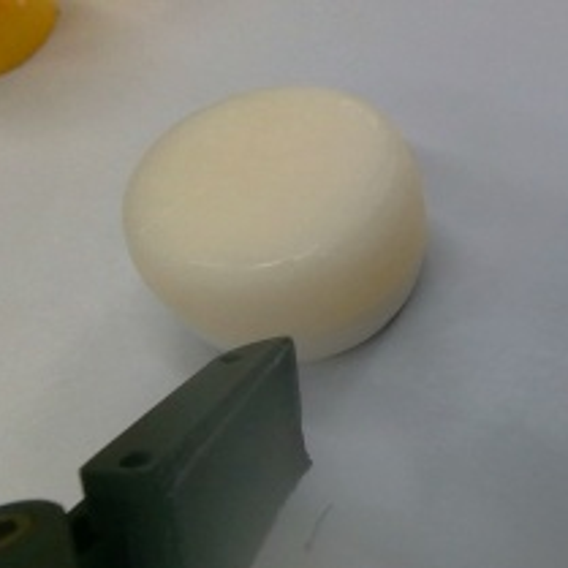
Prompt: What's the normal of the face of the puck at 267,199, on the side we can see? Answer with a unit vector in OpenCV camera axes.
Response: x=-0.29, y=-0.54, z=-0.79

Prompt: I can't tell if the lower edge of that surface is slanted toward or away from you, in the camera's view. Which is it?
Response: Toward.

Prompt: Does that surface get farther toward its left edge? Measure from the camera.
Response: Yes.

